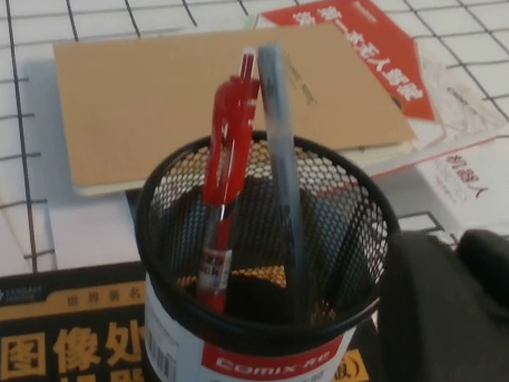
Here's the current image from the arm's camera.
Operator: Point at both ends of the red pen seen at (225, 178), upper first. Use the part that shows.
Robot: (242, 49) and (207, 309)
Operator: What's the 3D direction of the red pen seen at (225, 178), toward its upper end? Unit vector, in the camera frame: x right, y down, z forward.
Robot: x=0.14, y=-0.96, z=-0.22
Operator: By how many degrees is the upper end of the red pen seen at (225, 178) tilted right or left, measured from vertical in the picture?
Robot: Right by 8°.
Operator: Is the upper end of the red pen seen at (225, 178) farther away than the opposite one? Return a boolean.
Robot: False
